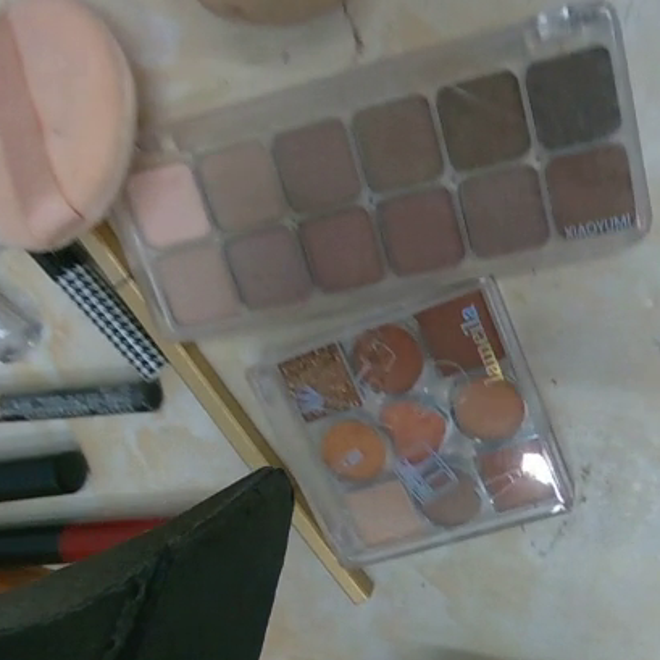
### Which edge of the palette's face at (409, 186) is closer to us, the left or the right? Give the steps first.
Normal (right, down, forward): [-0.38, 0.24, -0.89]
Result: right

